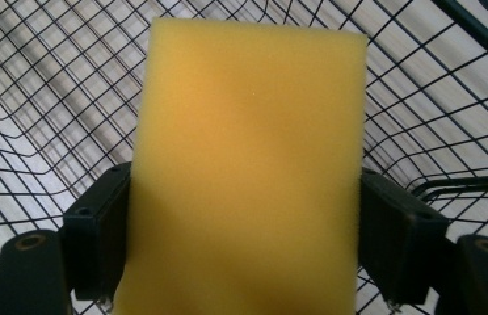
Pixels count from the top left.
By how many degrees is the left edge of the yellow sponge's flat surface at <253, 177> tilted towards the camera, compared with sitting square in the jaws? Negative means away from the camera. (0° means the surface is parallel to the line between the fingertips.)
-1
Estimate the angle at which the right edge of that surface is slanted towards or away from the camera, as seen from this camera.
8 deg away from the camera.
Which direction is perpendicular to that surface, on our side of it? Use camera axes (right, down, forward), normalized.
[0.10, -0.05, -0.99]
